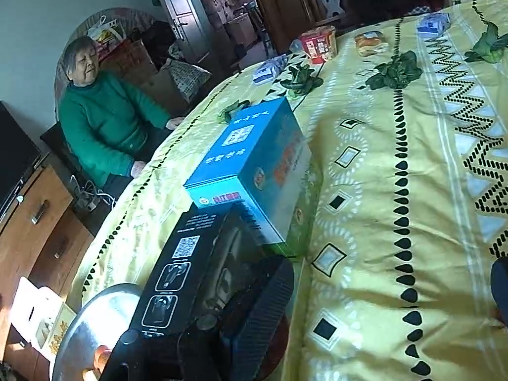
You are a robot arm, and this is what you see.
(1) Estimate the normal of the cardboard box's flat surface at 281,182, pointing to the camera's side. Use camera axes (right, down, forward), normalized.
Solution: x=0.80, y=-0.18, z=-0.57
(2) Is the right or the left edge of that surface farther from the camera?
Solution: Right.
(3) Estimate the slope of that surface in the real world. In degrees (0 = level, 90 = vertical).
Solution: 89 deg.
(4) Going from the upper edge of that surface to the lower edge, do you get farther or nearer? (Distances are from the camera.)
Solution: Nearer.
